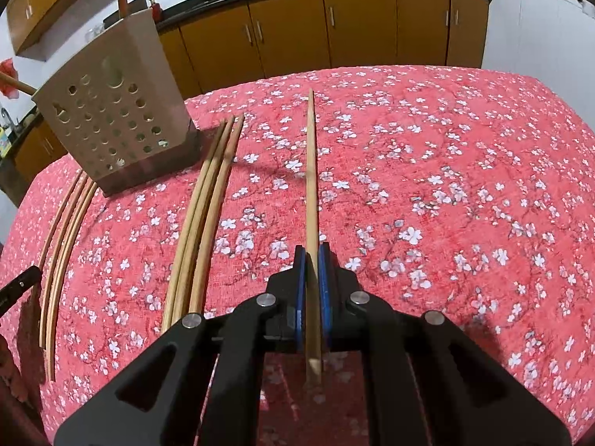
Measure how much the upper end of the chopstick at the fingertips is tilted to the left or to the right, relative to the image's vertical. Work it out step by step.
Ends: upper (310,89); lower (314,384)
Result: 1° to the left
